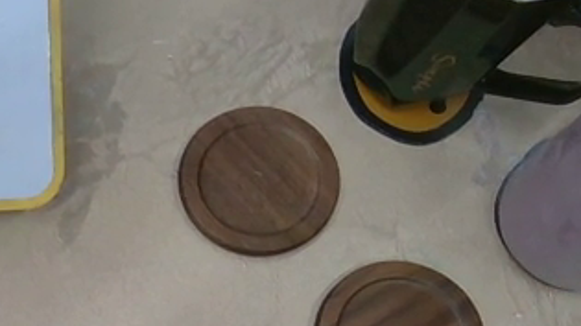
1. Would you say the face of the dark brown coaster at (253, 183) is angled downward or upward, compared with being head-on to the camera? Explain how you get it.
Normal (right, down, forward): (0.27, -0.43, -0.86)
Result: Upward
